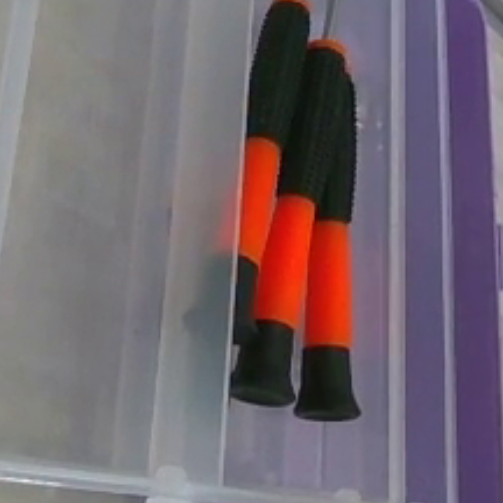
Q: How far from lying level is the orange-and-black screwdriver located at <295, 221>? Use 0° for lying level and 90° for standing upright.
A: 3 degrees
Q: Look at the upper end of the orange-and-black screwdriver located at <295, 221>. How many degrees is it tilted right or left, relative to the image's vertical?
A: right by 11 degrees
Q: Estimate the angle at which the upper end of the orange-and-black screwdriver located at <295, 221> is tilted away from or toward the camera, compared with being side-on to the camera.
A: away by 25 degrees
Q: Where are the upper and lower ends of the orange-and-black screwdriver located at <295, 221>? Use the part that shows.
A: <331, 38> and <258, 405>
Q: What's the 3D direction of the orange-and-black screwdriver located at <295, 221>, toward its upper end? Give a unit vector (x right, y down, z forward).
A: (0.20, -0.91, 0.37)
